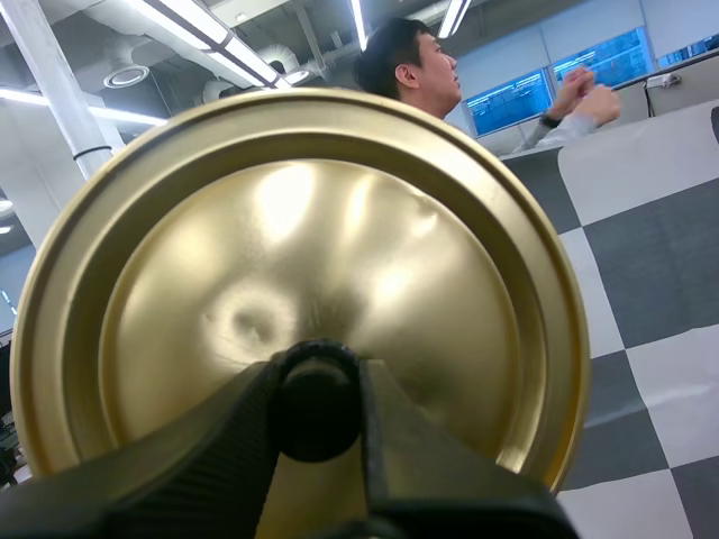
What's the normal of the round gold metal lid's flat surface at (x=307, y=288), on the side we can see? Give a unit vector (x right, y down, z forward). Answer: x=0.05, y=-0.03, z=-1.00
